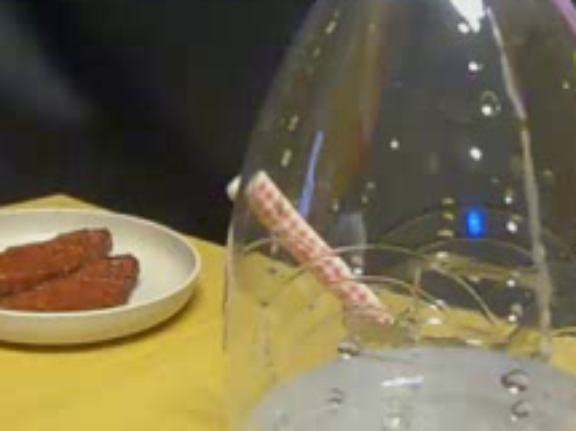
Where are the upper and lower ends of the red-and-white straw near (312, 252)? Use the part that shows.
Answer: (243, 180) and (382, 323)
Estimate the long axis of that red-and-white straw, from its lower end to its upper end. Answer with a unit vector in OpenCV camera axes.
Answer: (-0.61, -0.73, 0.31)
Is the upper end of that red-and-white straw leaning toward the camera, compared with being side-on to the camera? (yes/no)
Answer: no
